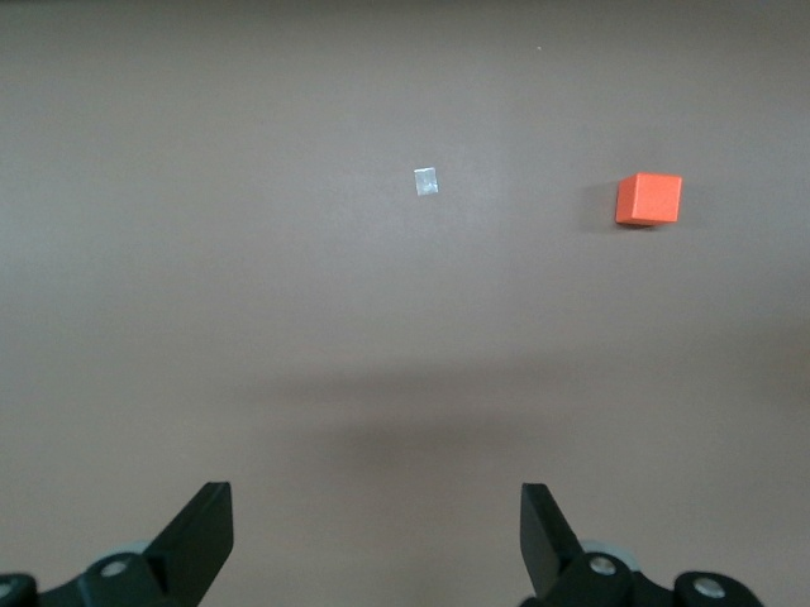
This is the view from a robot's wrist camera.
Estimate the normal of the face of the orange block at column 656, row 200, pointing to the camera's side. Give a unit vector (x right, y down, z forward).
x=-0.02, y=0.10, z=-1.00
